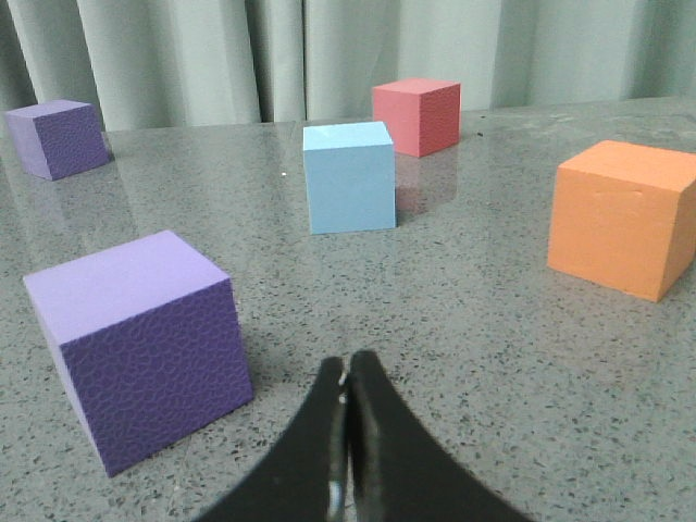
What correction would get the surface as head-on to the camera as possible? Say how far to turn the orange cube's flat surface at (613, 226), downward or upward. Turn it up by 22°.
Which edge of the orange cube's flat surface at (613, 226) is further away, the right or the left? Left.
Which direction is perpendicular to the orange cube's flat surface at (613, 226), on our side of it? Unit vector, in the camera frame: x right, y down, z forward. x=-0.72, y=0.38, z=-0.58
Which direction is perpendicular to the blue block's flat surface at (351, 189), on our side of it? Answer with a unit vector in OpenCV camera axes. x=0.07, y=0.46, z=-0.89
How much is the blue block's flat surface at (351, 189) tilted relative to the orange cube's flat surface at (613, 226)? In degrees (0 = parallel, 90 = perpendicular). 50°.
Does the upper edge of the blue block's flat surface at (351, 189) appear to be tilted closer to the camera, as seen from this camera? Yes.
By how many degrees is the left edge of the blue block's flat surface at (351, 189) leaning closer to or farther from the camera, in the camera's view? Closer by 5°.
